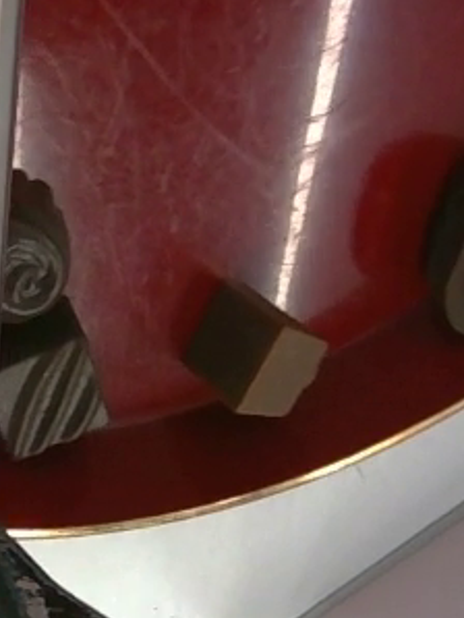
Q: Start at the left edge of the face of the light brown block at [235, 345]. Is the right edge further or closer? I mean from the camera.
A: closer
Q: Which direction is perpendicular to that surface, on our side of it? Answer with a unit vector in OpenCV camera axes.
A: (-0.72, -0.24, -0.66)
